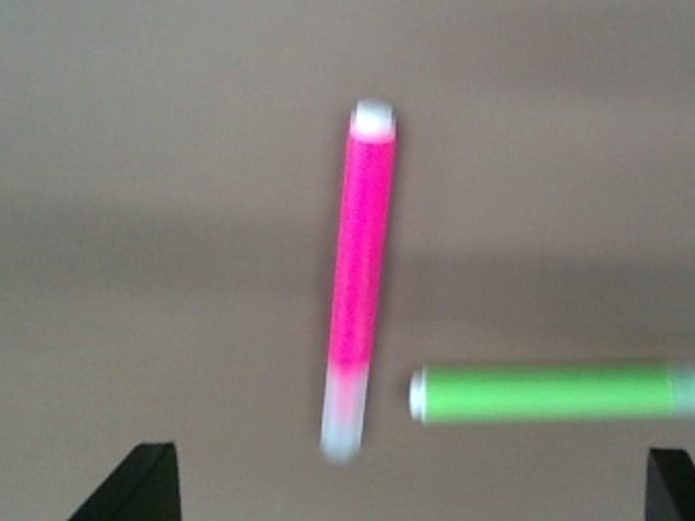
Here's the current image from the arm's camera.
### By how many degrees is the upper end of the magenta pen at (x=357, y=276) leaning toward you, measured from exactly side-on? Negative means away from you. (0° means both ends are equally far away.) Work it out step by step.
Ends: upper (x=374, y=100); lower (x=340, y=460)
Axis, lower to upper (right, down, forward): x=0.07, y=-0.89, z=-0.46
Result: 30

